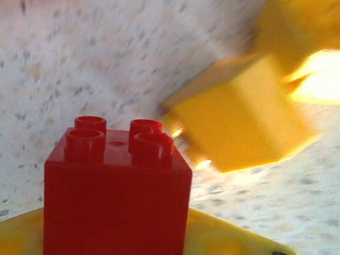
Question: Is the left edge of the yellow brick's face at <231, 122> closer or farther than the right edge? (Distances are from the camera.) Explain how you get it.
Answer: Normal (right, down, forward): [-0.41, 0.52, -0.75]
Result: Farther

